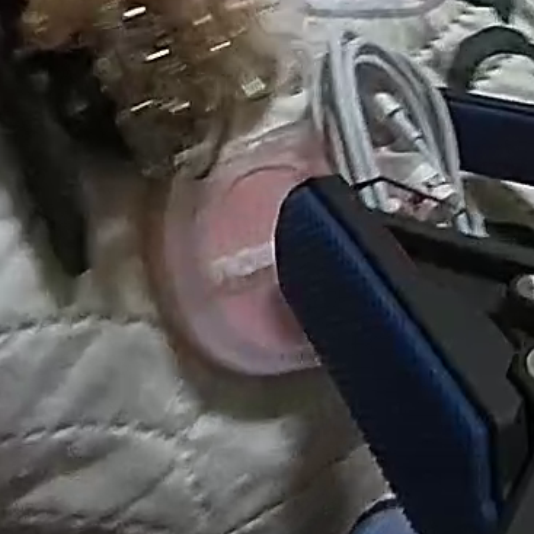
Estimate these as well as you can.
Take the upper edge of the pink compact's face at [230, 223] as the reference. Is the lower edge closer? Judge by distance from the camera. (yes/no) yes
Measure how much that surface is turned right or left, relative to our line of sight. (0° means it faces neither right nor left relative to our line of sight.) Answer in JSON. {"direction": "right", "degrees": 26}
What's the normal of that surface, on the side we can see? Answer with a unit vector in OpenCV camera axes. x=0.45, y=-0.26, z=-0.85
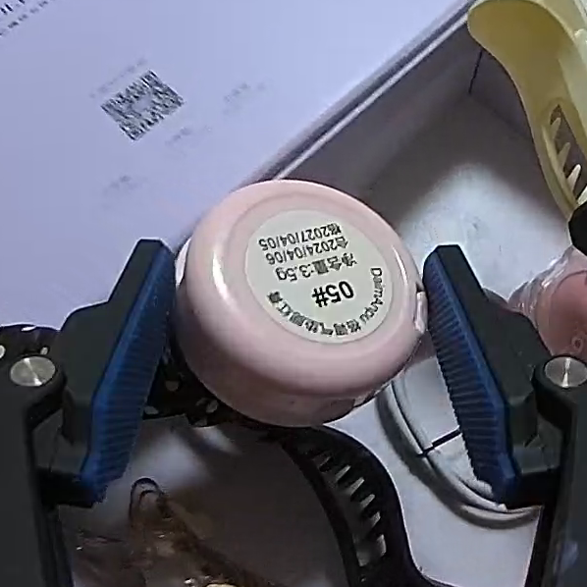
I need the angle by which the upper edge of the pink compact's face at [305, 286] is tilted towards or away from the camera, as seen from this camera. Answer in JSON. {"direction": "away", "degrees": 30}
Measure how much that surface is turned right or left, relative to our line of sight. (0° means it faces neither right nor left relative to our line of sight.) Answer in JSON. {"direction": "right", "degrees": 21}
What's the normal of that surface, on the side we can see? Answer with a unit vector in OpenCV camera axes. x=0.30, y=-0.47, z=-0.83
